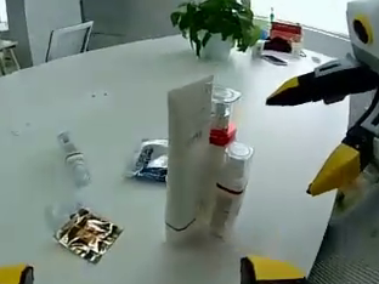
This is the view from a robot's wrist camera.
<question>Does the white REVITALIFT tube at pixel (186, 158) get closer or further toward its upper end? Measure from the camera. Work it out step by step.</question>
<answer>Ends: upper (192, 74); lower (177, 242)
Axis, lower to upper (right, down, forward): [0.08, -0.88, -0.47]
Result: closer</answer>
